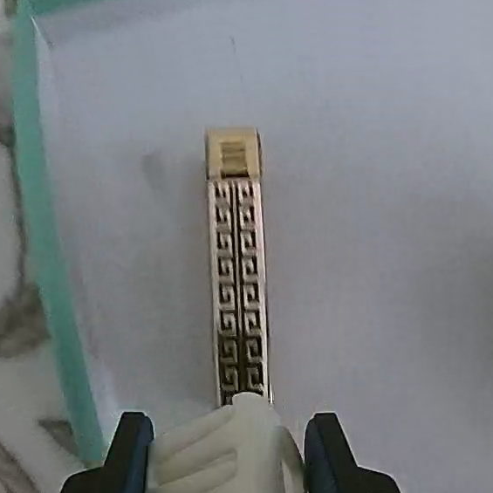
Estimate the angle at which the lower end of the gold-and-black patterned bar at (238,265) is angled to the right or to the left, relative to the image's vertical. Right by 4 deg.
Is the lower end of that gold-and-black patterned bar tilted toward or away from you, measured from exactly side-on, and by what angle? Toward by 12 deg.
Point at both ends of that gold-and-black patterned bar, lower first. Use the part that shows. (246,403) and (228,128)
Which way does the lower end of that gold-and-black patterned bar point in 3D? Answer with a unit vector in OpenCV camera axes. x=0.07, y=0.97, z=-0.22
